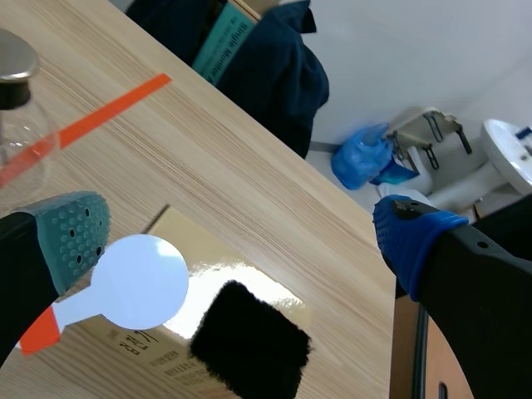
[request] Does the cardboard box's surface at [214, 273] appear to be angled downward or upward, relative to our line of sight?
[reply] Up.
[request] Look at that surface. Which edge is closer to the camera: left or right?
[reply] Left.
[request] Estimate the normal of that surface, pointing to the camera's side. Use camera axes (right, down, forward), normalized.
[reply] (0.51, -0.49, -0.70)
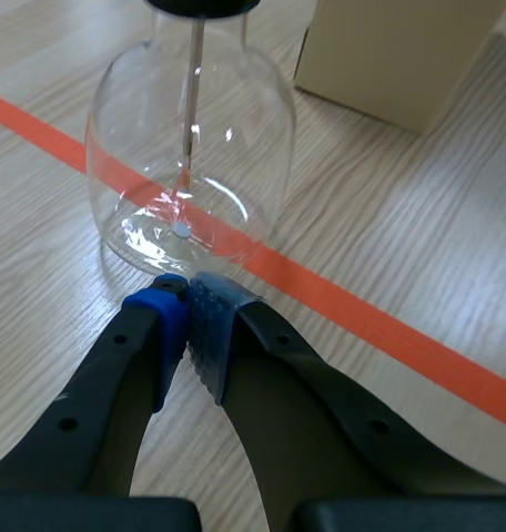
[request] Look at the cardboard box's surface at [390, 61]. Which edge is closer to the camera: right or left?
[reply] Right.
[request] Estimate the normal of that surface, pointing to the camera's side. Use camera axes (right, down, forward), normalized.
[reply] (-0.49, 0.64, -0.59)
